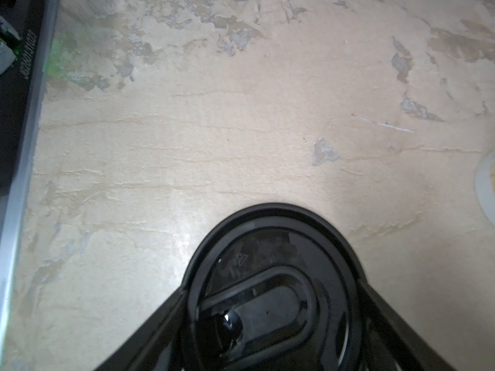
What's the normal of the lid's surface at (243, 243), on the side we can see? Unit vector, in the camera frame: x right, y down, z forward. [-0.08, -0.49, -0.87]
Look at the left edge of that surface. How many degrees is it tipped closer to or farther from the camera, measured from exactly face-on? 6 deg farther.
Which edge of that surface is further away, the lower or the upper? Upper.
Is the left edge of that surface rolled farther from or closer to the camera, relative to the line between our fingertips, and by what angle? 1 deg closer.
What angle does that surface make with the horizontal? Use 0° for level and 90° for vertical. 9 deg.
